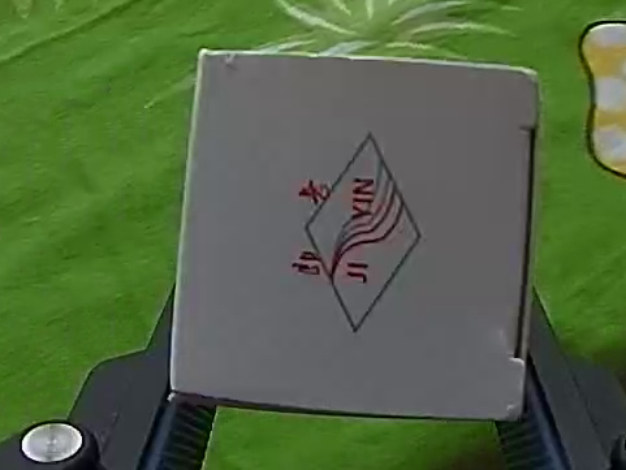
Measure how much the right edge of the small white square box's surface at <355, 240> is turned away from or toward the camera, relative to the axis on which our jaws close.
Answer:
3° toward
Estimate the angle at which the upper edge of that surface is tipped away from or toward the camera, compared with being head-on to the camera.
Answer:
3° away
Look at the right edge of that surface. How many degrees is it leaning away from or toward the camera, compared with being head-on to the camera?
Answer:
2° toward
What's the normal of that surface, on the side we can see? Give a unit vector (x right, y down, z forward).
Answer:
x=-0.09, y=-0.06, z=-0.99
